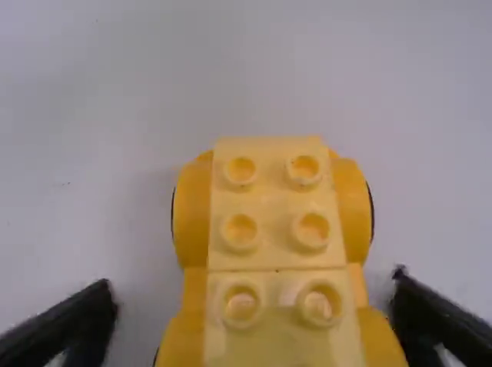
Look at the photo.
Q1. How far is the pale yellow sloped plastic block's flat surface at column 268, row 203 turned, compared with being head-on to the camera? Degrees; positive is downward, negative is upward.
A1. -26

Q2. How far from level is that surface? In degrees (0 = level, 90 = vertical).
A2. 0 deg

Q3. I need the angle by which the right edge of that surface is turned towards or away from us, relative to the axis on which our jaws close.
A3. Towards us by 1 deg

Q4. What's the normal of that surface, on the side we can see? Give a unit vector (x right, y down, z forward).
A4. (-0.04, -0.50, -0.87)

